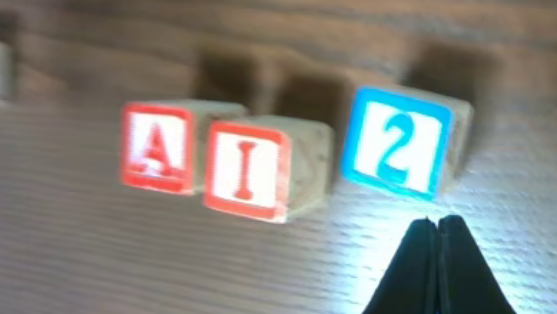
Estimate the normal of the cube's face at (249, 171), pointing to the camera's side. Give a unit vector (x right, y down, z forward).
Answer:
x=-0.56, y=0.13, z=-0.82
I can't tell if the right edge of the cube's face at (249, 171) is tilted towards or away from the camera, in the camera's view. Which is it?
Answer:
towards
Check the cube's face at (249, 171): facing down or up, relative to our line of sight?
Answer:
down
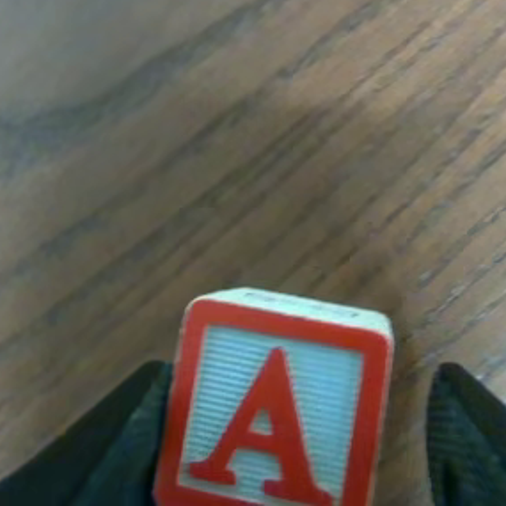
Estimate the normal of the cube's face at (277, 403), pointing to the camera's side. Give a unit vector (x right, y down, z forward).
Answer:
x=-0.16, y=-0.02, z=-0.99
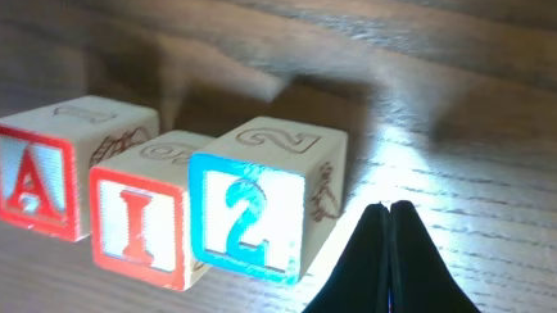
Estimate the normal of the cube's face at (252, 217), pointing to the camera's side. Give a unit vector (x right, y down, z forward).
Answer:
x=-0.45, y=0.35, z=-0.82
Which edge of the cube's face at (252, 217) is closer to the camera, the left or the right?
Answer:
right
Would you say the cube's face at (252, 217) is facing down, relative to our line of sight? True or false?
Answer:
true
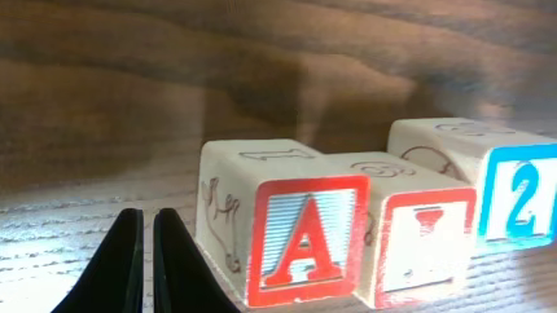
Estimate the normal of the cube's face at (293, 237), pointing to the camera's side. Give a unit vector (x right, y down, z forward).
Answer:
x=0.52, y=0.28, z=-0.80
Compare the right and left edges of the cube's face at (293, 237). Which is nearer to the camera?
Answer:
left
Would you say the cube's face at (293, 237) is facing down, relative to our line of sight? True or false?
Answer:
true
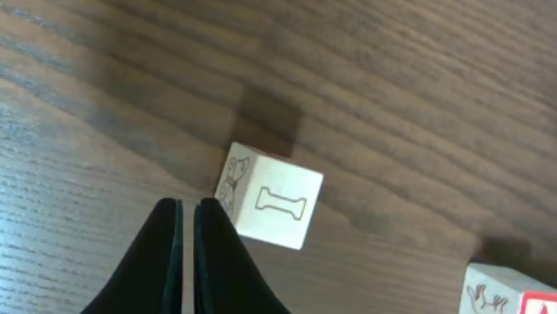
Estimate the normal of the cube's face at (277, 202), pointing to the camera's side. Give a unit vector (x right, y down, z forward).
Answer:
x=0.43, y=0.19, z=-0.88
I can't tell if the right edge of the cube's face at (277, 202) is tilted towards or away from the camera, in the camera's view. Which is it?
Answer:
away
